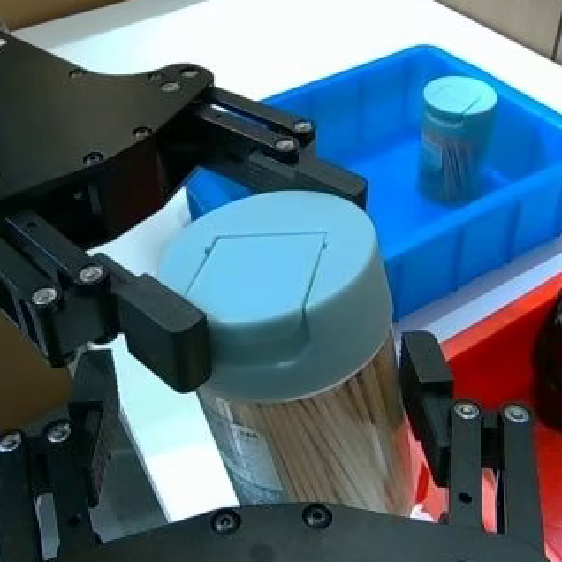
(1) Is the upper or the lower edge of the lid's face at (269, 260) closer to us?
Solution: Lower.
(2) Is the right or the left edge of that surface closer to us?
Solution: Right.
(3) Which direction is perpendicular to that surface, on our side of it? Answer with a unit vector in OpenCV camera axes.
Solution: x=-0.17, y=-0.74, z=-0.65
